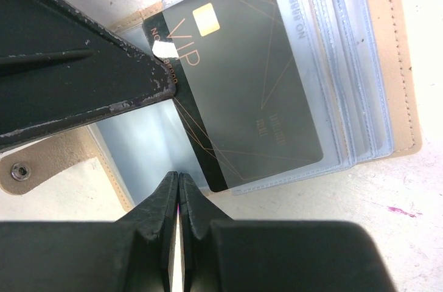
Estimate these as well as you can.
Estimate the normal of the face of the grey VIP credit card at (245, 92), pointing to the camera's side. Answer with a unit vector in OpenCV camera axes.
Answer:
x=-0.08, y=0.27, z=-0.96
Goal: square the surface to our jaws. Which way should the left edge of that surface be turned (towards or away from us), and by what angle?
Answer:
turn it 13° towards us
